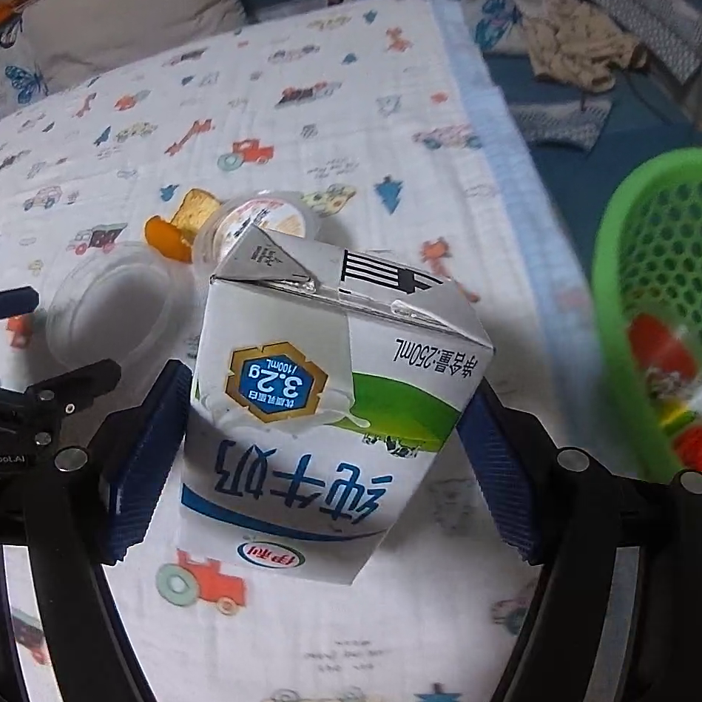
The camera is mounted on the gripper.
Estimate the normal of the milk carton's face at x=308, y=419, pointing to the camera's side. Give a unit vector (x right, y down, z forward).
x=0.04, y=0.42, z=-0.91

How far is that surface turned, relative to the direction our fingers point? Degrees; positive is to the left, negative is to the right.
1

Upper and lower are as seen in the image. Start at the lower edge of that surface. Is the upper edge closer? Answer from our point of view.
yes

